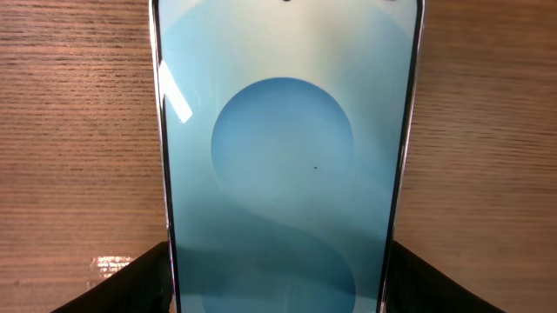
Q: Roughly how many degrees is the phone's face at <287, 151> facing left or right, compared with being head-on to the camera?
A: right by 2°
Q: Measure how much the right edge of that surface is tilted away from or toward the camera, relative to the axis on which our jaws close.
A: away by 1°
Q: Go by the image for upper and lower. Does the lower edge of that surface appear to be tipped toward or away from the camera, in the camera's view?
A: away
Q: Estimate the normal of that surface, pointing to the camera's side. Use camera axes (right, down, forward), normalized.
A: (0.01, 0.22, -0.98)
